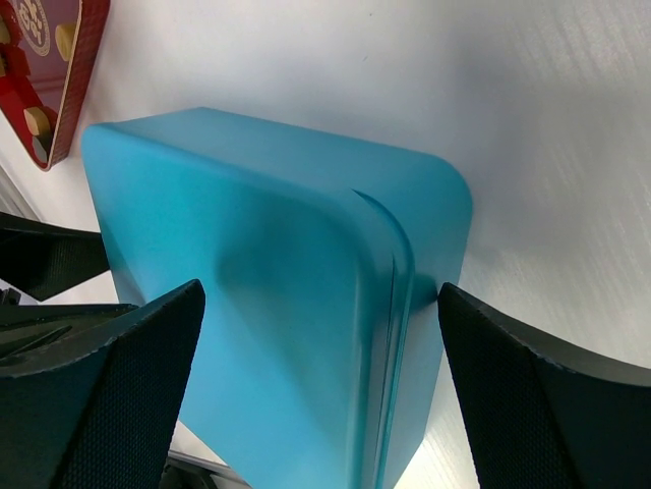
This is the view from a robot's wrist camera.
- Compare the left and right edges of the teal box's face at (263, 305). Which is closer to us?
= The right edge.
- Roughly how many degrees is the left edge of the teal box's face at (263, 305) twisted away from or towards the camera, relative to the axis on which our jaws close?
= 39° away from the camera.
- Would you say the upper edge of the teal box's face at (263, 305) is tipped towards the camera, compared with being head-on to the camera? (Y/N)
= Y
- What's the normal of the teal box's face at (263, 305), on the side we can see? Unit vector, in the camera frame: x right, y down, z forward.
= (-0.63, 0.33, -0.70)
